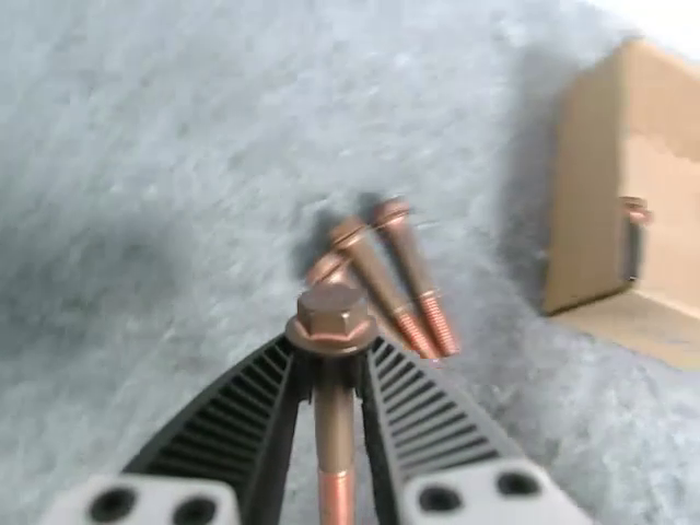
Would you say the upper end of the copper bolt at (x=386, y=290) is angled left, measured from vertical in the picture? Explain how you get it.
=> Ends: upper (x=341, y=222); lower (x=432, y=360)
Result: Yes.
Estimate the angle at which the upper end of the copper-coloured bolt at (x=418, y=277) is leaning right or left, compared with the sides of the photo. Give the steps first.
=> Ends: upper (x=386, y=201); lower (x=451, y=355)
Result: Left by 23°.
